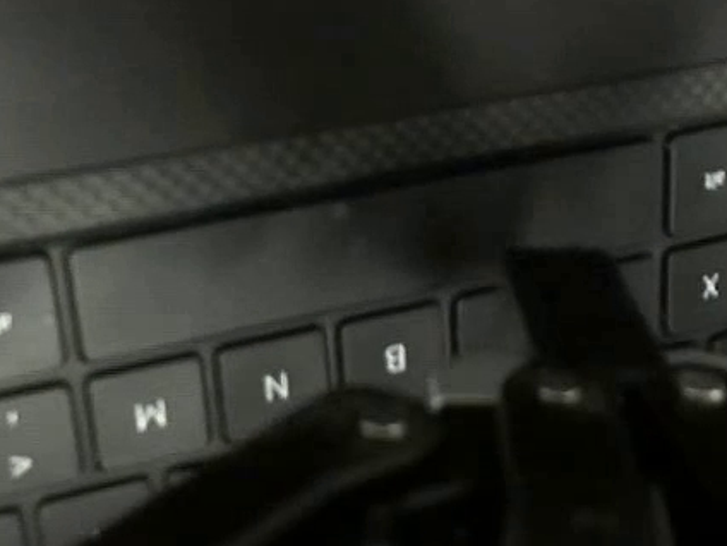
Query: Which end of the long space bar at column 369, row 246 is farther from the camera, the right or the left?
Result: The right end.
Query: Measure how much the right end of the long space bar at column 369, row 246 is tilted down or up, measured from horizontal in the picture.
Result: Up by 13°.
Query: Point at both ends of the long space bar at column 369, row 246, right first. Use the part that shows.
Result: column 665, row 179 and column 77, row 313
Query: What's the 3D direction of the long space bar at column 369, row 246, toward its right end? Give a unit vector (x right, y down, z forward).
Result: (0.93, -0.22, 0.30)
